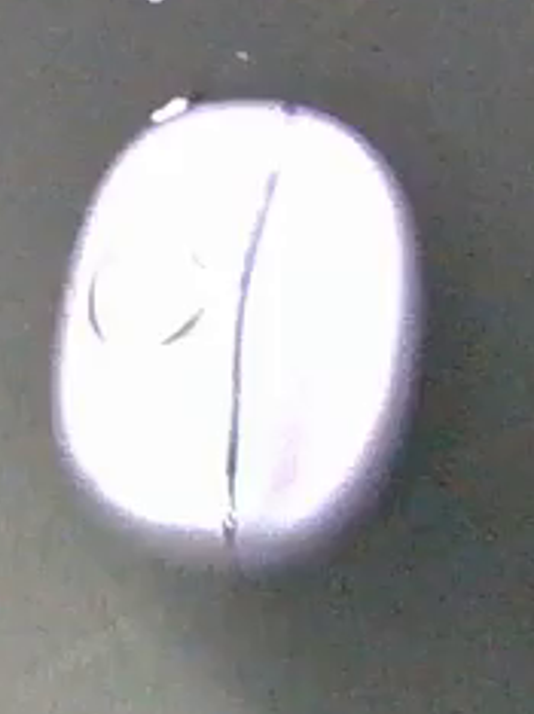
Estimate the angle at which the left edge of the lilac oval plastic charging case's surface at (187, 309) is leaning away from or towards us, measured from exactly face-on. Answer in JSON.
{"direction": "away", "degrees": 20}
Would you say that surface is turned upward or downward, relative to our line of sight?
Up.
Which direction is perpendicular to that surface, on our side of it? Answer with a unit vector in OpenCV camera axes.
x=-0.28, y=-0.16, z=-0.95
